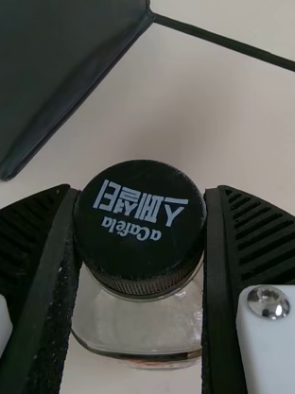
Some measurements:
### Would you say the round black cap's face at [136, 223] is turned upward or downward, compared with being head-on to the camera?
upward

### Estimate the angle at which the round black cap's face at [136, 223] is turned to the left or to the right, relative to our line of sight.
to the left by 7 degrees

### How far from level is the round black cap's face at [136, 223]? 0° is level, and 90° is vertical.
2 degrees

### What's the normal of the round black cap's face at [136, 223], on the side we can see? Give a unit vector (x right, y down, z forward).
[-0.08, -0.48, -0.87]

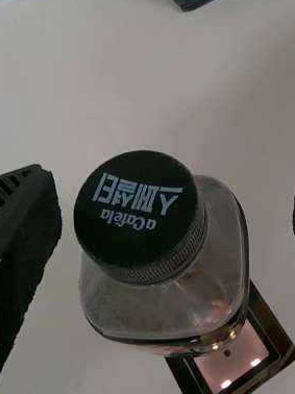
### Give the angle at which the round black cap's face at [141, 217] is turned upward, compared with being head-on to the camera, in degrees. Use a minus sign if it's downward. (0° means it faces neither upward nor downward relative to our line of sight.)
18

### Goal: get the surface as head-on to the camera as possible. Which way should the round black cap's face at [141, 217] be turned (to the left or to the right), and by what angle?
turn it to the right by 14 degrees

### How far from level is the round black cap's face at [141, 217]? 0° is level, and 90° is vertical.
3 degrees

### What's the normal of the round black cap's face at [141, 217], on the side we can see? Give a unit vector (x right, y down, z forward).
[-0.21, -0.34, -0.92]

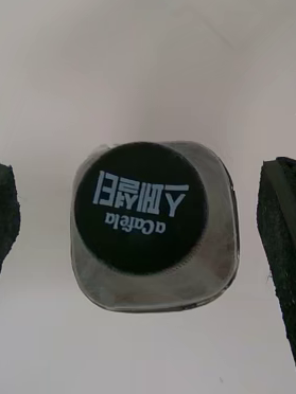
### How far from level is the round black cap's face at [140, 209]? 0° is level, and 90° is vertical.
3 degrees

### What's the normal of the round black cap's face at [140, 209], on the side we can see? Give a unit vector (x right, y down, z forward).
[-0.12, -0.16, -0.98]

